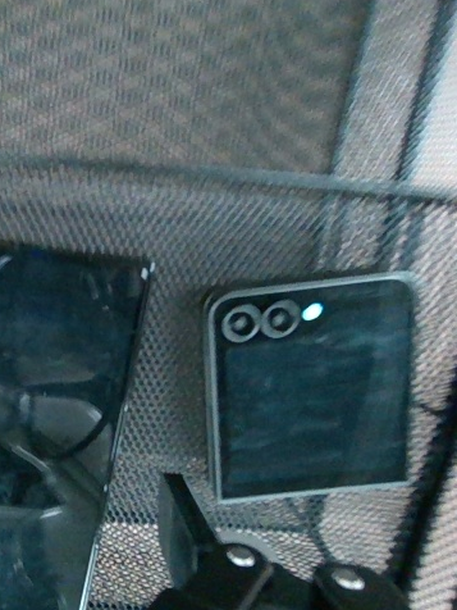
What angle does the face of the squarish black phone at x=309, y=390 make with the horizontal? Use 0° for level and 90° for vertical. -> 3 degrees
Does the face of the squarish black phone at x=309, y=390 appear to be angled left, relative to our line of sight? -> no
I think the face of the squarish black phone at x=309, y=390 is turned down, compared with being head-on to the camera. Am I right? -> yes
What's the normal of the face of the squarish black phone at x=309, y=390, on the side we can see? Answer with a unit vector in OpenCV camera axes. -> (0.29, 0.24, -0.93)
